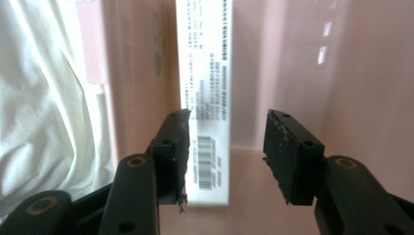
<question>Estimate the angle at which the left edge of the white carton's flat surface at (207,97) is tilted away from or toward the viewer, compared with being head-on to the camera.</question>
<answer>6° away</answer>
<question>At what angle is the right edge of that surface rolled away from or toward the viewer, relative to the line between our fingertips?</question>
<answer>6° toward</answer>
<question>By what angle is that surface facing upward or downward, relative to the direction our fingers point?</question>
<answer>1° down</answer>
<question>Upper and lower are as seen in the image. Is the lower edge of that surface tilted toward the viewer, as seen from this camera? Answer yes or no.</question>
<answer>no</answer>
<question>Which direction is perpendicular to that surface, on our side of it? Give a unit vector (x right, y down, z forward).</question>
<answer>x=-0.10, y=0.32, z=-0.94</answer>
